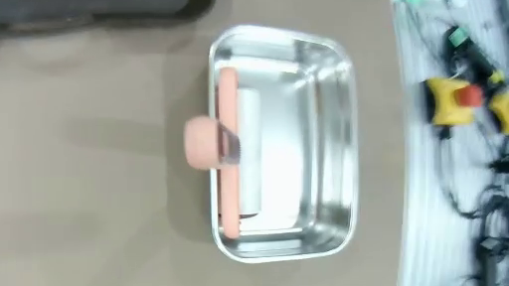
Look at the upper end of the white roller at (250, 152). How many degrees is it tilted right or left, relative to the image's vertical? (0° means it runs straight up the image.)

1° left

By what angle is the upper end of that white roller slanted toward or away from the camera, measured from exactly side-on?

3° away from the camera

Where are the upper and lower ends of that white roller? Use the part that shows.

(248, 88) and (250, 217)

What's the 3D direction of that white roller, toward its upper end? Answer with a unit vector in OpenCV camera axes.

(-0.02, -1.00, 0.08)

